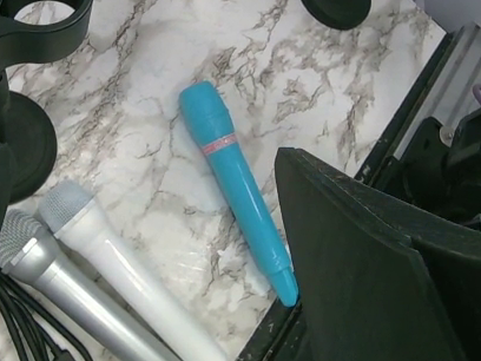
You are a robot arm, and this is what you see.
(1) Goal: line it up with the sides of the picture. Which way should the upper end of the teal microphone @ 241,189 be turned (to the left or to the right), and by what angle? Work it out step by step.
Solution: Ends: upper 191,85; lower 295,304
Result: turn it to the right by 25 deg
